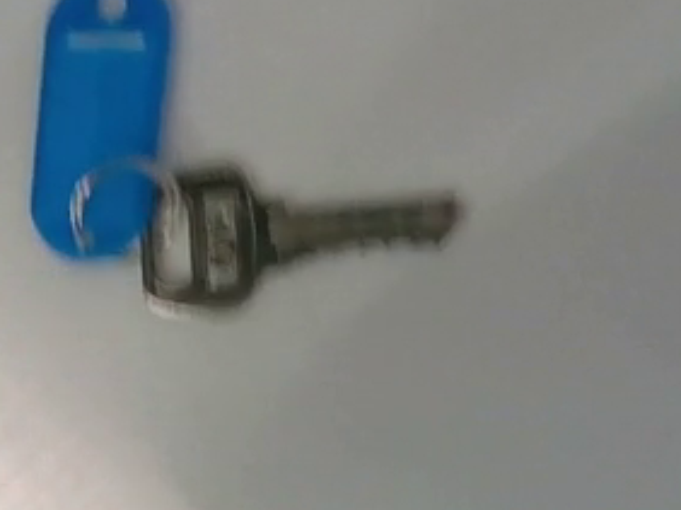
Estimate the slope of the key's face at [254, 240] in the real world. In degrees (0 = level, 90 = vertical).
3 degrees
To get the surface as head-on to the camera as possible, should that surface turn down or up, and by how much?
0 degrees
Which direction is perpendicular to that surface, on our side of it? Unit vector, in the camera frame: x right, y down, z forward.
x=-0.01, y=0.01, z=-1.00
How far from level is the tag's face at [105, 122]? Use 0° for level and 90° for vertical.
1 degree
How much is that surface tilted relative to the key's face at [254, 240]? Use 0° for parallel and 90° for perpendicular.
3 degrees
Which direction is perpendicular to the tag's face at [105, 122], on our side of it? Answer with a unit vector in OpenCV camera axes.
x=0.01, y=-0.05, z=-1.00
